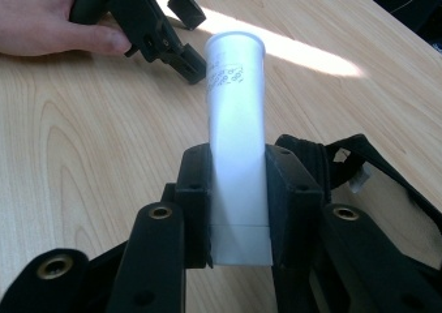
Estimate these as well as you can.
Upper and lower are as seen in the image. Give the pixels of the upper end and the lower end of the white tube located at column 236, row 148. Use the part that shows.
column 233, row 31 and column 240, row 264

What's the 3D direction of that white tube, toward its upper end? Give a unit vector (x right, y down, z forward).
x=-0.01, y=-0.95, z=0.32

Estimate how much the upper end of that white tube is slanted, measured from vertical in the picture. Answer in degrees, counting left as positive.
2

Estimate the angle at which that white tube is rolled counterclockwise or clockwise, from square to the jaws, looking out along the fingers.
0°

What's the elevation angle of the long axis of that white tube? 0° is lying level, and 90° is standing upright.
15°

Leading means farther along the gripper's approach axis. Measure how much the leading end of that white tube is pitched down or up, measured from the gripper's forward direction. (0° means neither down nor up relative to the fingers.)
53° up

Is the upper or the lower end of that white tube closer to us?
the lower end

